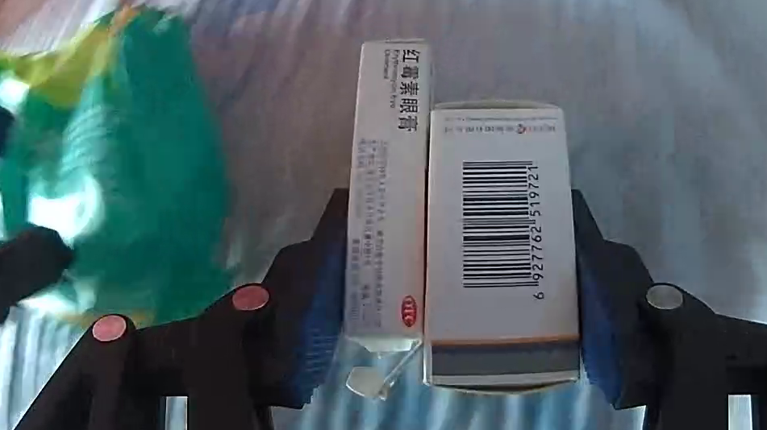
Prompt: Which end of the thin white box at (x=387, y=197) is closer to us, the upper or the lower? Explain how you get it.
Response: Ends: upper (x=393, y=39); lower (x=385, y=354)
Axis, lower to upper (right, down, forward): x=0.03, y=-0.95, z=0.31
Result: Lower.

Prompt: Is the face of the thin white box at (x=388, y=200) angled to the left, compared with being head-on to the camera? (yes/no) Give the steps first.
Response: Normal (right, down, forward): x=-0.15, y=-0.32, z=-0.94
Result: Yes.

